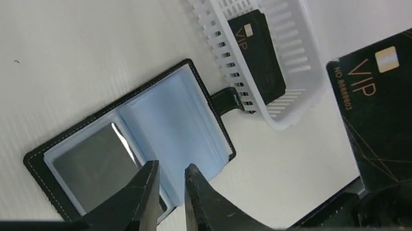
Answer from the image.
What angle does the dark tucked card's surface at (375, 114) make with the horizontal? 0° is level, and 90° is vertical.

47°

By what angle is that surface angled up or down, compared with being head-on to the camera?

Down by 21°

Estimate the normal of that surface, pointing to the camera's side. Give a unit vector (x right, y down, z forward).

(-0.10, 0.34, -0.94)

